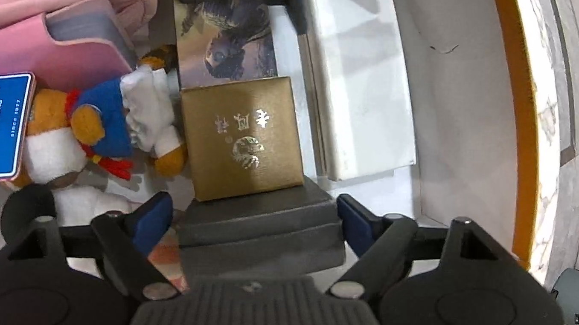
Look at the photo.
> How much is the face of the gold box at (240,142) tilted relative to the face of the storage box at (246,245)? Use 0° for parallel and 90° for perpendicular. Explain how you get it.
Normal (right, down, forward): [0.25, 0.02, -0.97]
Other normal: [0.18, -0.09, -0.98]
Result: 7 degrees
